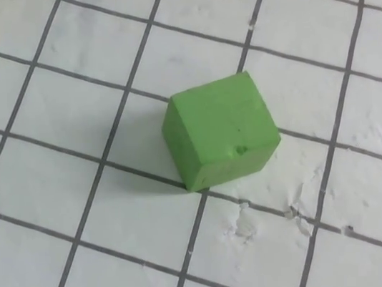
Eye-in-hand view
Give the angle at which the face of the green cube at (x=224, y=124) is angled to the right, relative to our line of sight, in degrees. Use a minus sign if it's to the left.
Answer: 12
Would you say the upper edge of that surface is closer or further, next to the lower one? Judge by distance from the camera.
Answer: further
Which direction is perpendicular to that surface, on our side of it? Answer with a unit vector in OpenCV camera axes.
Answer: [0.14, -0.41, -0.90]
